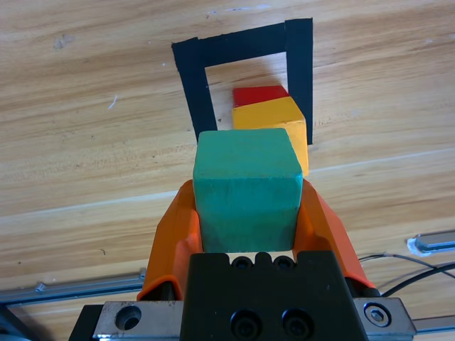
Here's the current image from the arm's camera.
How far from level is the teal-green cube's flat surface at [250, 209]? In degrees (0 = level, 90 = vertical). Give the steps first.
Normal (right, down, forward): x=-0.01, y=0.51, z=-0.86
Up: x=0.03, y=0.54, z=-0.84
Result: 3 deg
